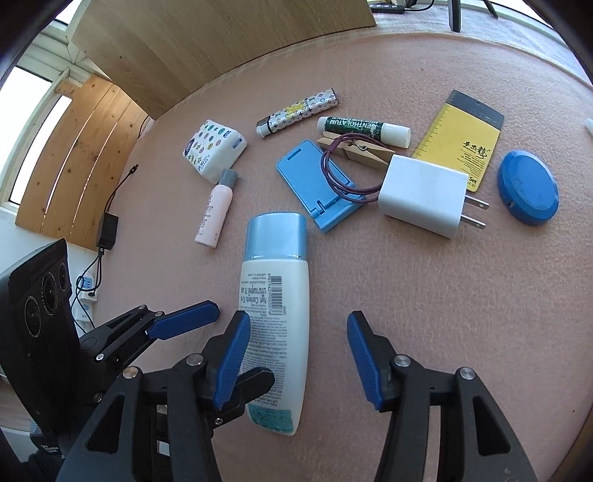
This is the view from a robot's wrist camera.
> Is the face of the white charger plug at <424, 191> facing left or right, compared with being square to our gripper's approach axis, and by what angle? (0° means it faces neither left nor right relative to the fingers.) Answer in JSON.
{"direction": "left", "degrees": 31}
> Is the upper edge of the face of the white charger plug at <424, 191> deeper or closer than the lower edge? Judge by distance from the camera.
deeper
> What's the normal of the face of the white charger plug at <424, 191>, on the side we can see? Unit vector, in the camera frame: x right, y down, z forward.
[-0.47, -0.26, -0.84]
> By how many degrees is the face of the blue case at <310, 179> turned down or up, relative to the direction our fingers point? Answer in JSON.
{"direction": "up", "degrees": 28}
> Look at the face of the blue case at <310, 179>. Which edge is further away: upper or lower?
upper
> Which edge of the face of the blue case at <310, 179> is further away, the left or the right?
left
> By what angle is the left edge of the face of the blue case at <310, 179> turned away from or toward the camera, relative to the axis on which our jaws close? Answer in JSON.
{"direction": "away", "degrees": 27}
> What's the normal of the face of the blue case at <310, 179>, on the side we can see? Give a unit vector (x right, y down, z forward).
[-0.45, -0.26, -0.85]
